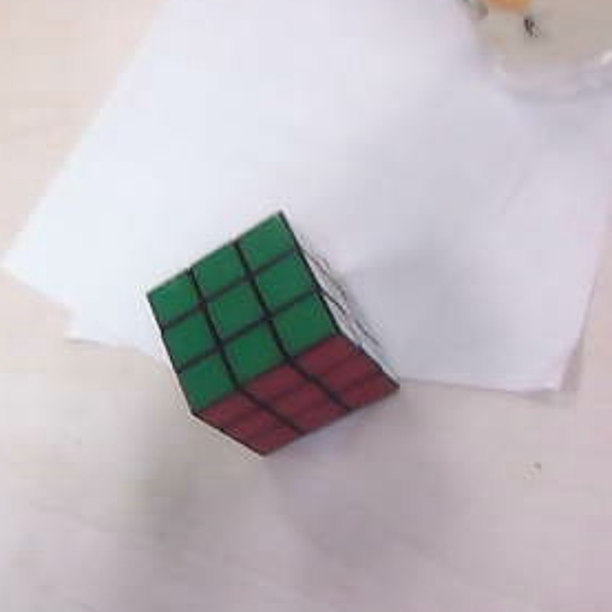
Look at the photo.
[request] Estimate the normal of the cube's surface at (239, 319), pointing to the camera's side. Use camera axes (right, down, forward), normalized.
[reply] (-0.38, -0.40, -0.84)
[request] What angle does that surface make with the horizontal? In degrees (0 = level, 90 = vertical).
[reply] 1°
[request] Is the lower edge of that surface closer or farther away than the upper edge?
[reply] closer
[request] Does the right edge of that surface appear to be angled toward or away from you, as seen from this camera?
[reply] toward me
